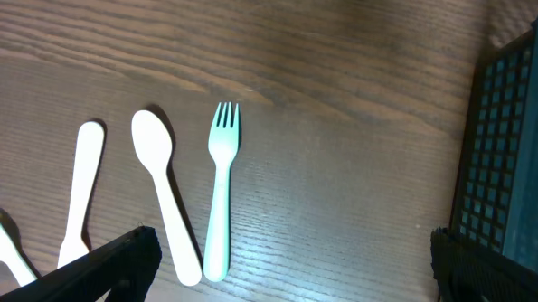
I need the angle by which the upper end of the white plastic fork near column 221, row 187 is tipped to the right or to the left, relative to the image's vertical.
3 degrees right.
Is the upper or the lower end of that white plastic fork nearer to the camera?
Upper.
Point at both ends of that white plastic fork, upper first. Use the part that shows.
column 226, row 102 and column 215, row 280
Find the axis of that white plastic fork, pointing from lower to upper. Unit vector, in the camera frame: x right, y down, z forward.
[0.07, -0.99, -0.08]
